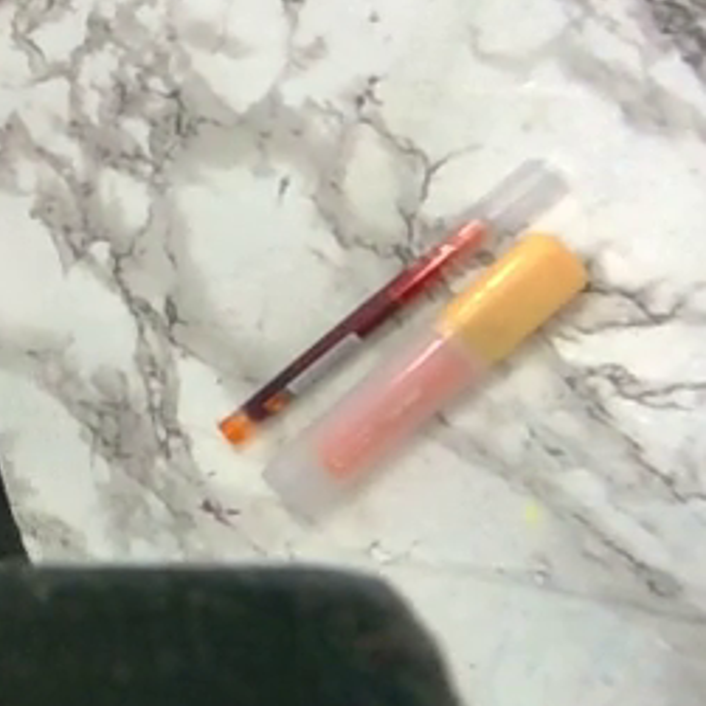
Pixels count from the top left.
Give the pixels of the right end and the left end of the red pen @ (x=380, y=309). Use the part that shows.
(x=552, y=169) and (x=224, y=435)
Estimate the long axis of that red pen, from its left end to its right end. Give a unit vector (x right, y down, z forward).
(0.75, -0.66, 0.06)
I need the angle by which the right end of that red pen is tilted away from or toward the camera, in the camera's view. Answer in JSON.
{"direction": "away", "degrees": 6}
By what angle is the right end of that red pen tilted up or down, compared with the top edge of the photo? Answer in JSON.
{"direction": "up", "degrees": 39}
